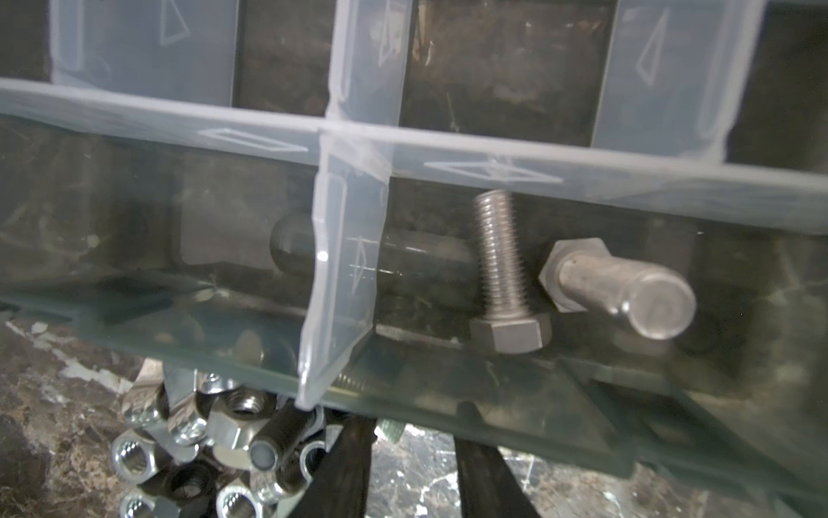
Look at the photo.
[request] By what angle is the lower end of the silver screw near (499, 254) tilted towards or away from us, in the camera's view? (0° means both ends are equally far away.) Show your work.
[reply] Ends: lower (509, 319); upper (490, 190)
Axis, upper to lower (right, down, forward): x=0.14, y=0.99, z=-0.06
Result: towards us by 2 deg
